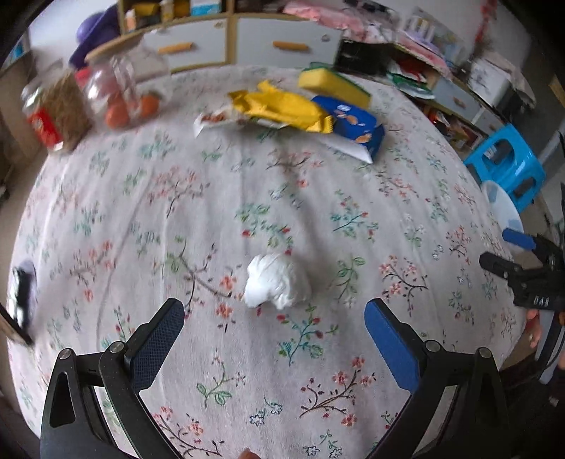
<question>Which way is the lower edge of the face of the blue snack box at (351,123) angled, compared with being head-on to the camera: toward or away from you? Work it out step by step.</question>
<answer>Normal (right, down, forward): (-0.03, -0.40, -0.91)
Result: toward me</answer>
